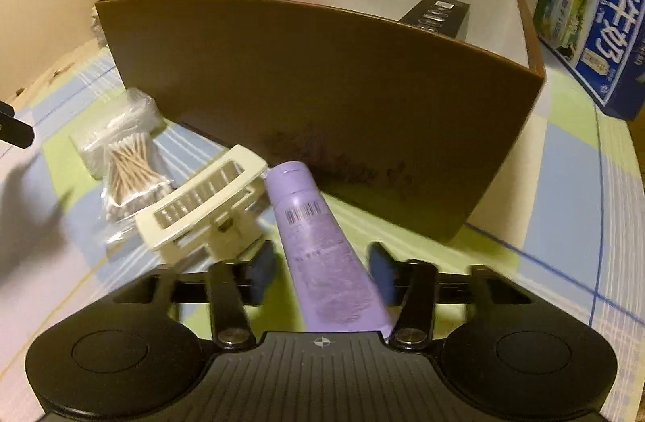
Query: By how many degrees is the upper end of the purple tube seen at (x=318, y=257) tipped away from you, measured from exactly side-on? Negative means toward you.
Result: 35
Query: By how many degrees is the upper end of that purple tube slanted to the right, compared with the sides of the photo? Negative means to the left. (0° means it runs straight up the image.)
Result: -19
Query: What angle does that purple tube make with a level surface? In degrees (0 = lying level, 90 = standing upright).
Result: 7°
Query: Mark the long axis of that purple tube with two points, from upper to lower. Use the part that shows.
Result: (x=288, y=161) and (x=351, y=350)
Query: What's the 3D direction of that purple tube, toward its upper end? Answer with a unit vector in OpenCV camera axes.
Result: x=-0.28, y=-0.73, z=0.63
